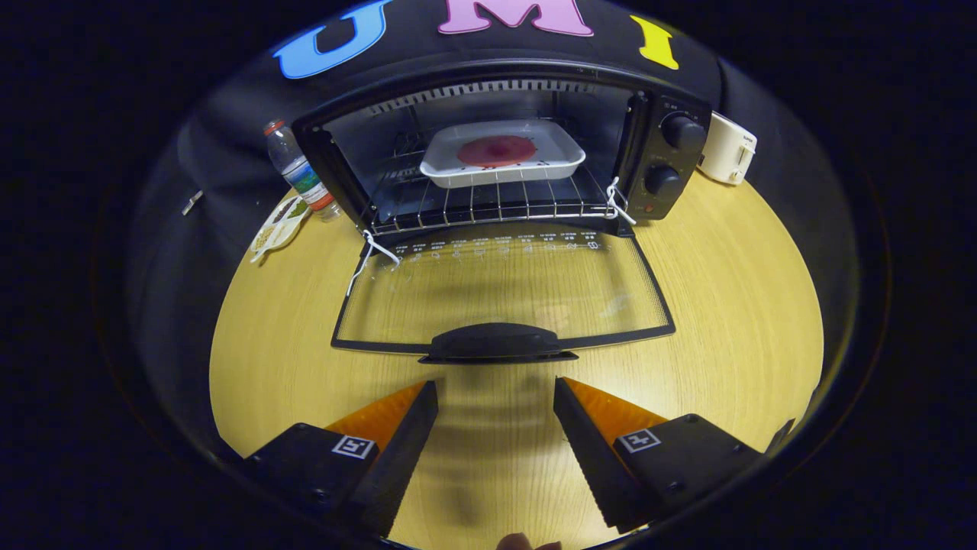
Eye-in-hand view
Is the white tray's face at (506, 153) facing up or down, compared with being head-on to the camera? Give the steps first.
Normal (right, down, forward): (-0.12, -0.49, -0.86)
Result: Up

